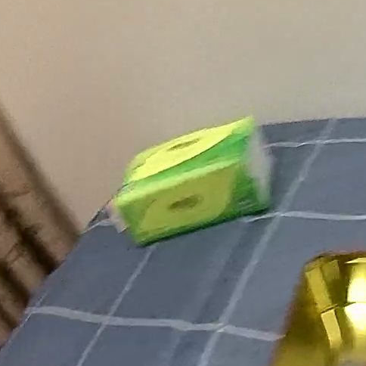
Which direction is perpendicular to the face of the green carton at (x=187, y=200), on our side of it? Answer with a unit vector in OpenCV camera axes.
(-0.19, 0.50, -0.85)
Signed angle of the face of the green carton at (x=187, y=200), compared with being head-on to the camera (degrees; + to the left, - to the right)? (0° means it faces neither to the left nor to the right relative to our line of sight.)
12
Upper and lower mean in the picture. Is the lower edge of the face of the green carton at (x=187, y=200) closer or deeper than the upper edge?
deeper
